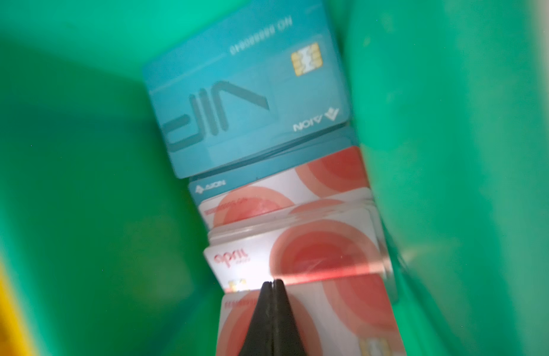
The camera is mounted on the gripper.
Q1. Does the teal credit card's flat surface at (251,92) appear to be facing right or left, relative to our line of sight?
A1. left

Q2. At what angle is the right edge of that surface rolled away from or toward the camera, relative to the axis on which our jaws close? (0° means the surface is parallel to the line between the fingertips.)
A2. toward the camera by 13 deg

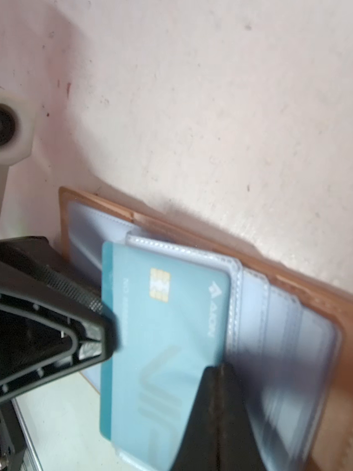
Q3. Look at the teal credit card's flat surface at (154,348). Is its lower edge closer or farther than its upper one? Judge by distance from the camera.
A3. farther

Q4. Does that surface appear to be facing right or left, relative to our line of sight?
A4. left

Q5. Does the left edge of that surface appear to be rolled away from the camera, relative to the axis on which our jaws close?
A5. yes

